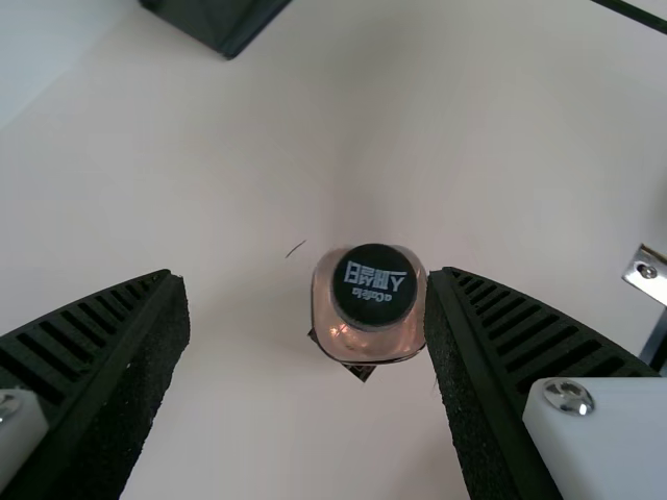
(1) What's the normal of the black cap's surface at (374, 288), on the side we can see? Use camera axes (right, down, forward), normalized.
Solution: x=-0.06, y=-0.28, z=-0.96
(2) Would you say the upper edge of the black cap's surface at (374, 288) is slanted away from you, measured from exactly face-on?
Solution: Yes.
